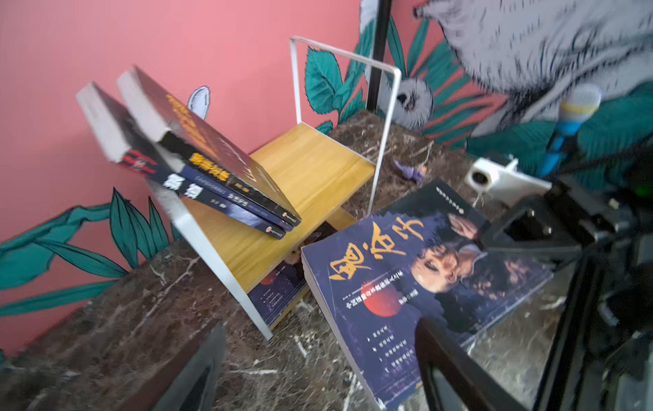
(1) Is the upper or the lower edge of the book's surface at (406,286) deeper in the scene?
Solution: Upper
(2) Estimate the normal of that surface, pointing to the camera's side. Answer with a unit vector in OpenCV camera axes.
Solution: [-0.06, -0.64, -0.77]
